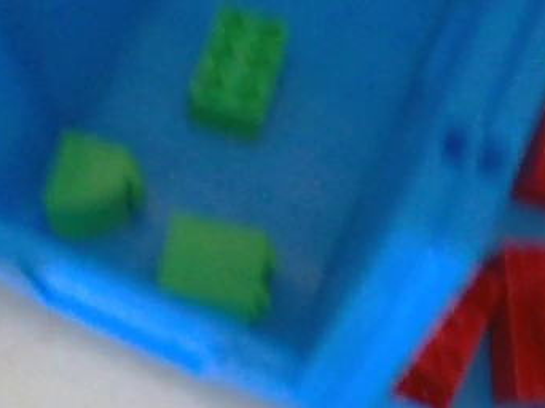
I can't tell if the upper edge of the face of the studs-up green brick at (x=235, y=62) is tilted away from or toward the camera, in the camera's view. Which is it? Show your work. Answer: Normal (right, down, forward): (0.25, -0.33, -0.91)
Result: away
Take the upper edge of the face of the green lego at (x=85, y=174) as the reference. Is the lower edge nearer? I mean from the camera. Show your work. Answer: Normal (right, down, forward): (0.14, -0.45, -0.88)
Result: yes
